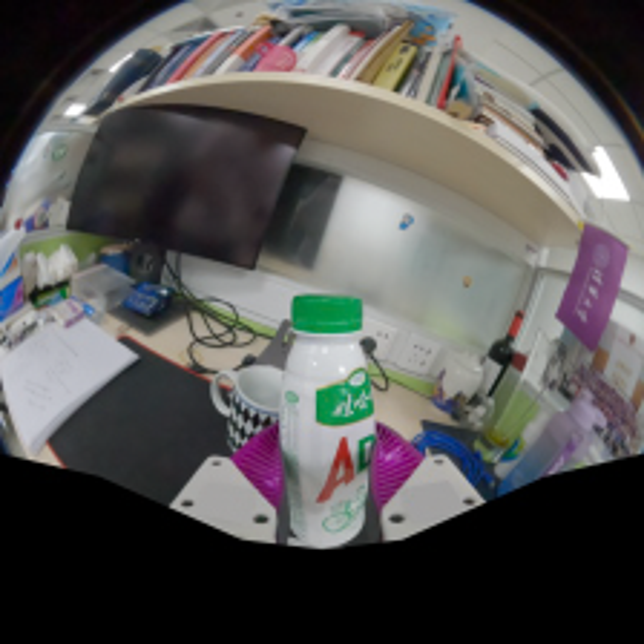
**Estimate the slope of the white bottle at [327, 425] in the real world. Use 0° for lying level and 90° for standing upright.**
65 degrees

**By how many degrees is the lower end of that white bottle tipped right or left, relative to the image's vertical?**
0 degrees

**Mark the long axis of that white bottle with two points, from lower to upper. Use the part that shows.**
[326, 547] and [327, 297]

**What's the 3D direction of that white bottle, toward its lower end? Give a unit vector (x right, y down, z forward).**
(0.00, 1.00, 0.03)

